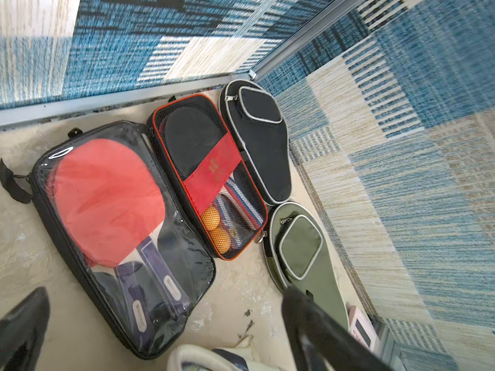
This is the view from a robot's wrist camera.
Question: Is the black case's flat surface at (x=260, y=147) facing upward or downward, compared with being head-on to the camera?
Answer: up

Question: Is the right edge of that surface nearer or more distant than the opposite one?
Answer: more distant

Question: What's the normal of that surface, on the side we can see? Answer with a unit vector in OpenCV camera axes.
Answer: [0.72, -0.21, -0.66]

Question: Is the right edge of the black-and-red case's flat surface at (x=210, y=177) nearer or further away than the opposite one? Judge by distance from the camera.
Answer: further away

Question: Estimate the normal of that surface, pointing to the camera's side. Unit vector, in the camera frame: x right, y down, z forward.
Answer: [0.73, -0.26, -0.63]

